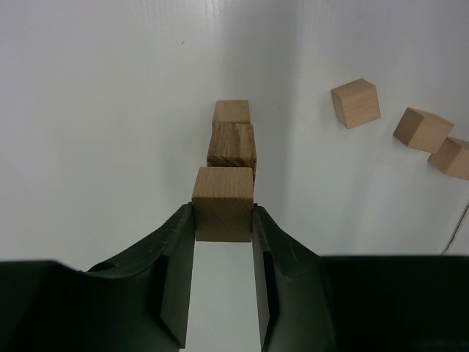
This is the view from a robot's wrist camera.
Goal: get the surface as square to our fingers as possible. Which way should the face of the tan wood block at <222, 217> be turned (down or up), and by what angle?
turn it 22 deg down
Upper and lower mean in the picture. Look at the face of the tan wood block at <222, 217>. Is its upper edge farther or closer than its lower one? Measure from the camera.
closer
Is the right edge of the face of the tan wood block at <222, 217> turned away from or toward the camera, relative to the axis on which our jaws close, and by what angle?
1 deg toward the camera
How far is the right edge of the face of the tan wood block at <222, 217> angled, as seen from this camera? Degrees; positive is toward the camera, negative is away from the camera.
3
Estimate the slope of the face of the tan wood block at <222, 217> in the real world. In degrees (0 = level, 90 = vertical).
2 deg
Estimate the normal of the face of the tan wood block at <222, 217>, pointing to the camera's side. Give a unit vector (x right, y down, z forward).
x=-0.01, y=0.47, z=-0.88
